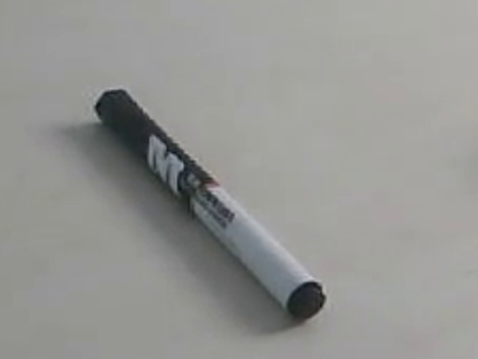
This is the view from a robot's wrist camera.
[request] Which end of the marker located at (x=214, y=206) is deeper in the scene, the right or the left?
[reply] Left.
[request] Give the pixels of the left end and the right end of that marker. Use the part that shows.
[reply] (x=102, y=95) and (x=319, y=310)
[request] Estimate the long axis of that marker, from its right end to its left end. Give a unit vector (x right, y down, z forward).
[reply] (-0.56, -0.56, 0.61)
